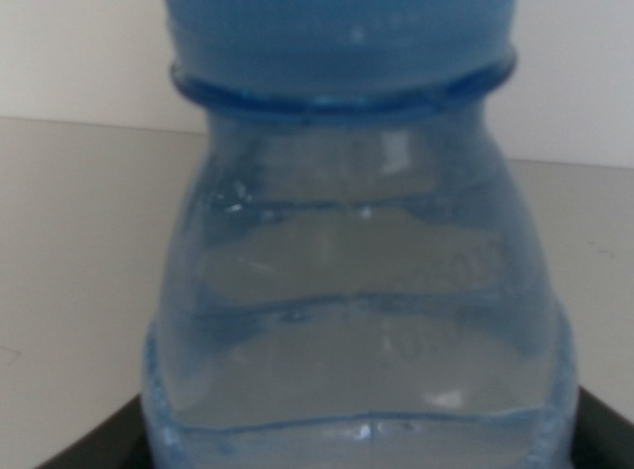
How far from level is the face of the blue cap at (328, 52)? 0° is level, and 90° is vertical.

80°.

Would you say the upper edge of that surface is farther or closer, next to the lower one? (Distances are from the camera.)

Closer.

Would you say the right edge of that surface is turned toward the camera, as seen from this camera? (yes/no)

Yes.

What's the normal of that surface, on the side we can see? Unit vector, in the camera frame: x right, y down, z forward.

(-0.29, 0.67, -0.68)

